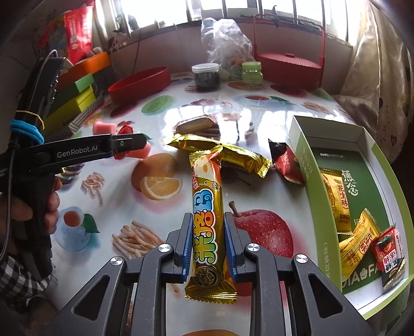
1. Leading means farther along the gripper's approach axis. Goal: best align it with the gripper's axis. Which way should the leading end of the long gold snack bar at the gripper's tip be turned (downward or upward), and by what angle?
turn it 42° down
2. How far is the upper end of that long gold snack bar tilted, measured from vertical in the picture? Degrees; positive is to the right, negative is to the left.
-2
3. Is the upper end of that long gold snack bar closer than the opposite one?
nope
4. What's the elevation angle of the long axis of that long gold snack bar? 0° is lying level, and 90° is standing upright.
6°
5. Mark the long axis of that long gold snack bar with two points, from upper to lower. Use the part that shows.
(205, 145) and (210, 304)
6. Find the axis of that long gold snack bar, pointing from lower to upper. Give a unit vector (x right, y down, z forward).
[-0.03, -0.80, 0.59]
